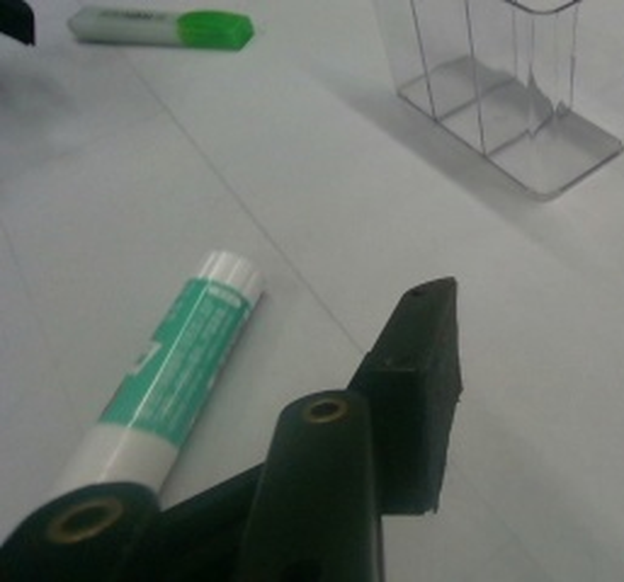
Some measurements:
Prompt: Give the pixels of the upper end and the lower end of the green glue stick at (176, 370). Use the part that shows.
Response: (239, 256) and (102, 504)

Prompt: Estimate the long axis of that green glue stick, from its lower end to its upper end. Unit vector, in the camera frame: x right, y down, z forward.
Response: (0.32, -0.81, 0.49)

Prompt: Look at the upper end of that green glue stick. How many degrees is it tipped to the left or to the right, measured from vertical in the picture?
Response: To the right by 29 degrees

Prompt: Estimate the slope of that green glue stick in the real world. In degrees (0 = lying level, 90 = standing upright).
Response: 0 degrees

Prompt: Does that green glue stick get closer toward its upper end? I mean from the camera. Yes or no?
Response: No

